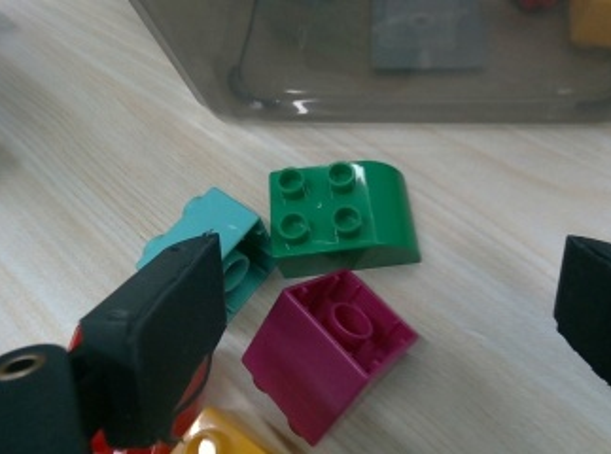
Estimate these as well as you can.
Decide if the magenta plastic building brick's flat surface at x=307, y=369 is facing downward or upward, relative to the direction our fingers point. Up.
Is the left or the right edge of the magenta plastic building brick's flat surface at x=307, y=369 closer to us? Right.
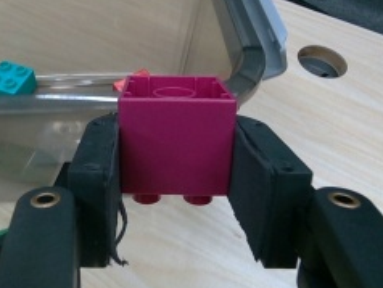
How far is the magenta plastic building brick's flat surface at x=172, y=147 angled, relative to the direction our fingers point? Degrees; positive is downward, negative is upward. -1
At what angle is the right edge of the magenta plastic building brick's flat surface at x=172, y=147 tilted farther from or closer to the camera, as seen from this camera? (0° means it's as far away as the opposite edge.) 2 deg farther.
